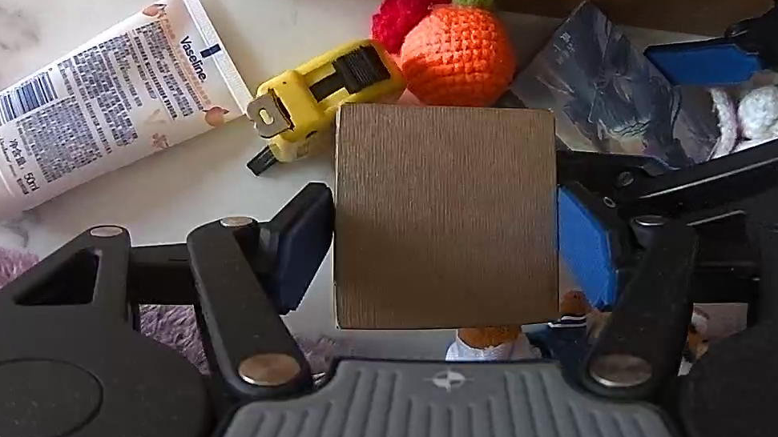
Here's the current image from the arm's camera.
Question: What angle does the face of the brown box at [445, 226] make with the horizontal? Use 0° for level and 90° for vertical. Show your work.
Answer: Normal (right, down, forward): (-0.01, -0.01, -1.00)
Up: (0.16, -0.06, -0.98)
Result: 10 degrees

